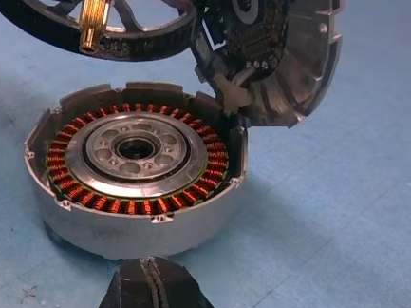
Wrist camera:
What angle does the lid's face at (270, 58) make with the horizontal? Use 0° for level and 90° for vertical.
84 degrees
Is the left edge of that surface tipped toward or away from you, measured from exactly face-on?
Away from me
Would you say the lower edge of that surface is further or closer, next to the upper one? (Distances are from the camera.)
Further
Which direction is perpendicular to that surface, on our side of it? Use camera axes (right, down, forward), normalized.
(-0.81, 0.35, -0.47)
